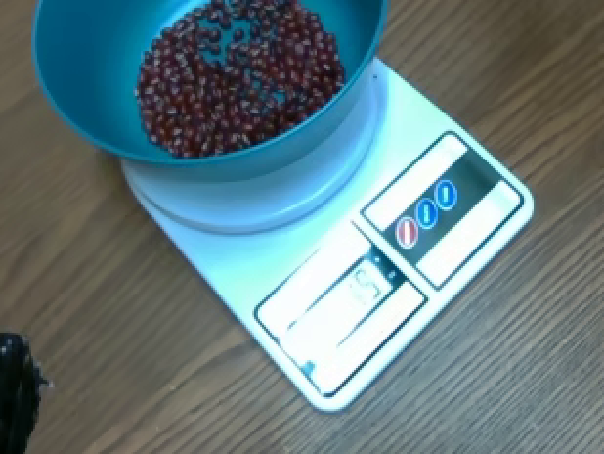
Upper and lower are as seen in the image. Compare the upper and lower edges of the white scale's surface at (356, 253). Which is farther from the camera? Upper.
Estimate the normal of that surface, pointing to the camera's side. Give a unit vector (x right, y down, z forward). x=-0.09, y=-0.26, z=-0.96
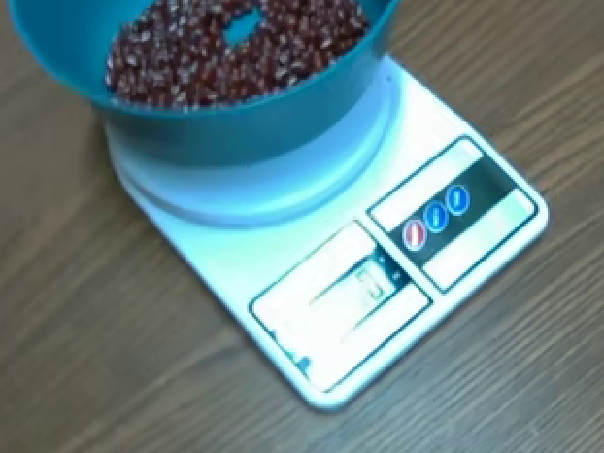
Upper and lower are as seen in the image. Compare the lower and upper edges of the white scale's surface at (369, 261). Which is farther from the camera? Upper.
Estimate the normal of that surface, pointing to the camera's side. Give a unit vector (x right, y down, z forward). x=-0.07, y=-0.41, z=-0.91
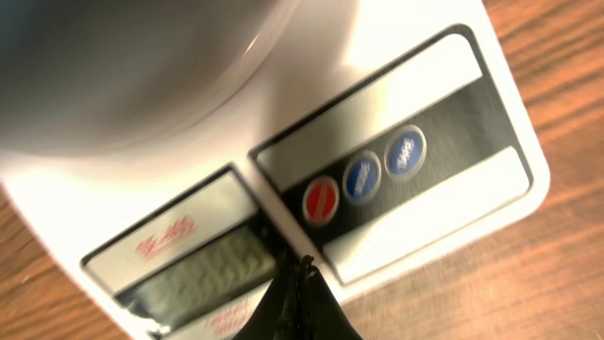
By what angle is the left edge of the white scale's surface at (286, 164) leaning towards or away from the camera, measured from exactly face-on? Away by 5 degrees.
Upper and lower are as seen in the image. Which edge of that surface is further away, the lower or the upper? Lower.
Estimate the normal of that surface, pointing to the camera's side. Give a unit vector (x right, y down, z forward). x=-0.04, y=0.31, z=-0.95
